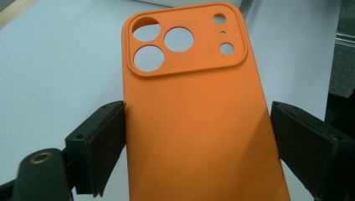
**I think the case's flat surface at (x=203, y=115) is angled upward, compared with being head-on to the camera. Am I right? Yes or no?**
Yes

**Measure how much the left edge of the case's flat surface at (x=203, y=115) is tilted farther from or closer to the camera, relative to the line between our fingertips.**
2 deg farther from the camera

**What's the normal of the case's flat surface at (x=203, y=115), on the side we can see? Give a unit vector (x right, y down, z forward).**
[-0.03, -0.25, -0.97]

